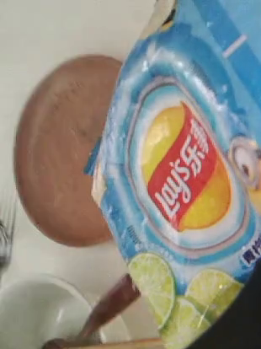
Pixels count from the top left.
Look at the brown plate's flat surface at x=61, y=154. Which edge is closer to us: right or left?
right
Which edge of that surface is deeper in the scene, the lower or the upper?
upper
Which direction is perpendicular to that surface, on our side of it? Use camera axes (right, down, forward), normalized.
[-0.63, -0.08, -0.77]
